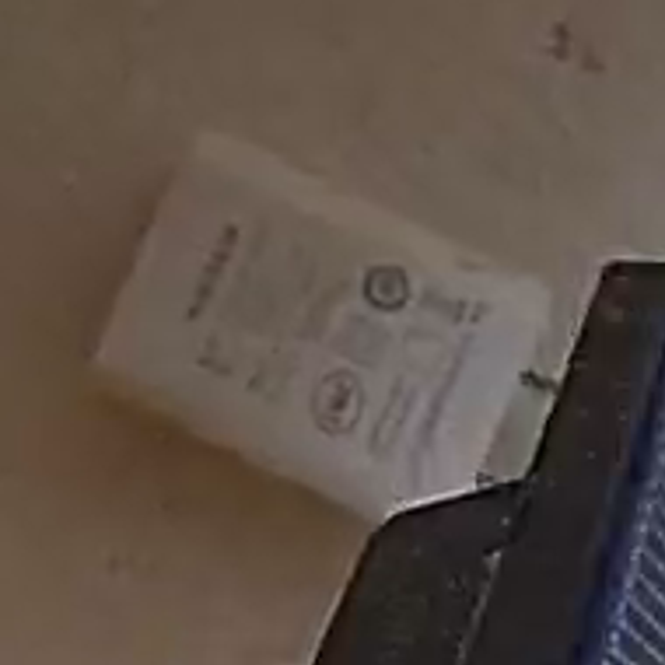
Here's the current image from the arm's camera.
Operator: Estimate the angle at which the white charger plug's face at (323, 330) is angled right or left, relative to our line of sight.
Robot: right by 3°
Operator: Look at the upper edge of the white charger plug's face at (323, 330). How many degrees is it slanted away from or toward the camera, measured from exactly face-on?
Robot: away by 6°
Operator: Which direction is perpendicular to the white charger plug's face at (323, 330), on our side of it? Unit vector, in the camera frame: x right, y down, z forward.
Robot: (0.06, -0.10, -0.99)
